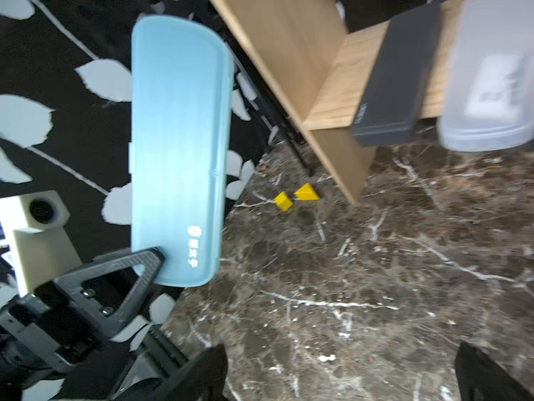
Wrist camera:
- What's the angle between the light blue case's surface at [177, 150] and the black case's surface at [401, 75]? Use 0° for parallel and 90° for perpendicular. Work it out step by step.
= Normal (right, down, forward): [-0.11, 0.16, -0.98]
Other normal: [-0.63, -0.53, -0.57]
Result: 57°.
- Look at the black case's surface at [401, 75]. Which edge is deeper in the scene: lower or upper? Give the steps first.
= Normal (right, down, forward): [-0.63, -0.53, -0.57]
Result: Upper.
